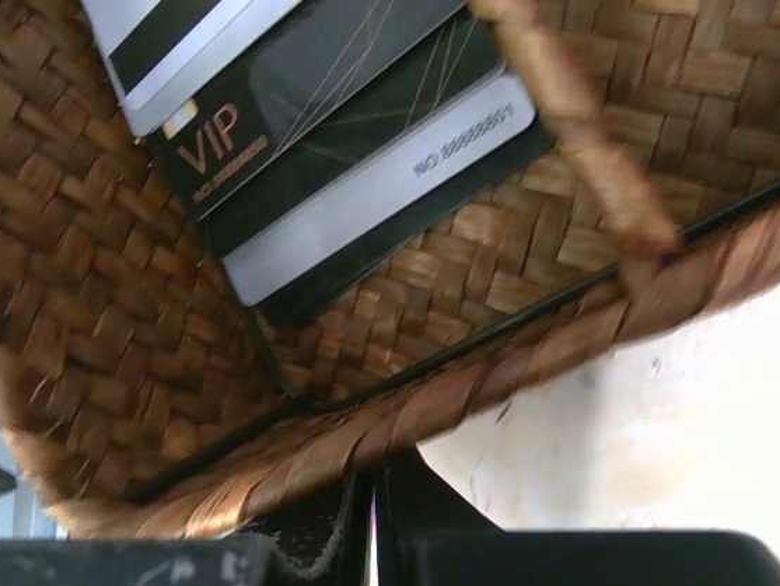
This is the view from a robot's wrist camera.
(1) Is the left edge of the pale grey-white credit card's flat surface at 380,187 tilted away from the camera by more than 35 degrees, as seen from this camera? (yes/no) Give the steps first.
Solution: Normal (right, down, forward): x=-0.34, y=0.10, z=-0.93
Result: no
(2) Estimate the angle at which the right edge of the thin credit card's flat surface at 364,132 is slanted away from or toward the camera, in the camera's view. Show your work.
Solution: Normal (right, down, forward): x=-0.35, y=0.09, z=-0.93
Result: 23 degrees toward
